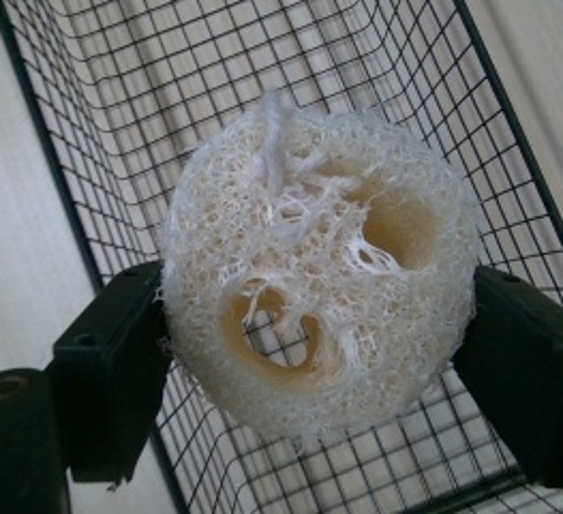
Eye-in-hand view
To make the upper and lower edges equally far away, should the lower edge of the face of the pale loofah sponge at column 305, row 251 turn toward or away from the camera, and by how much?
turn it toward the camera by 6°
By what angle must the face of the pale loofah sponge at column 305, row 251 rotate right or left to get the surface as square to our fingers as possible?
turn it left by 4°
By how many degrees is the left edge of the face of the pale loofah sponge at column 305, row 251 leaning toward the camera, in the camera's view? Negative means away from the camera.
9
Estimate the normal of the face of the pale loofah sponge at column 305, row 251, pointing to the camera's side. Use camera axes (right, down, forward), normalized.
[0.10, 0.11, -0.99]
